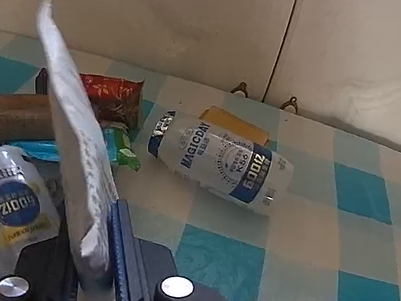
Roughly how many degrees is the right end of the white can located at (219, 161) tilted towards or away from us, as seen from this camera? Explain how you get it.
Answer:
Ends: right (282, 196); left (155, 127)
Axis, left to right (right, down, forward): x=0.87, y=0.47, z=-0.17
Result: towards by 6°
